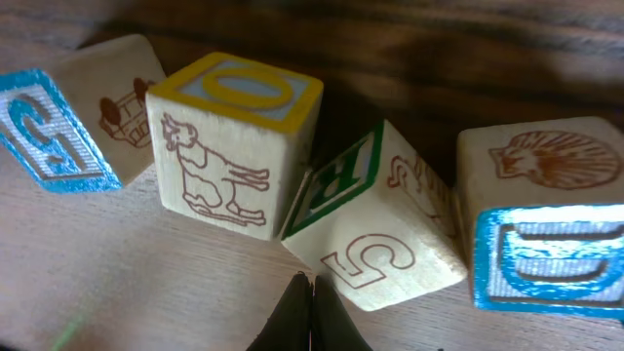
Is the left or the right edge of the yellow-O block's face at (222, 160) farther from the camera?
The left edge.

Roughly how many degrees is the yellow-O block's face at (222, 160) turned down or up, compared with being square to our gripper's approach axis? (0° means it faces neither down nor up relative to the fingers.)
9 degrees down.

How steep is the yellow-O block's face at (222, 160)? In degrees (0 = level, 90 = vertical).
2 degrees.

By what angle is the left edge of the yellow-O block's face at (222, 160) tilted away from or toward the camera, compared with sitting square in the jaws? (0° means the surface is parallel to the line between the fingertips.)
12 degrees away from the camera.

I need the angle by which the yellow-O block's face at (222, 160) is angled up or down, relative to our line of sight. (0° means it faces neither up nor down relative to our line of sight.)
34 degrees down.

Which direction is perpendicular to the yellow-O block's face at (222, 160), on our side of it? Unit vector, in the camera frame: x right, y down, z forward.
(-0.21, 0.54, -0.81)

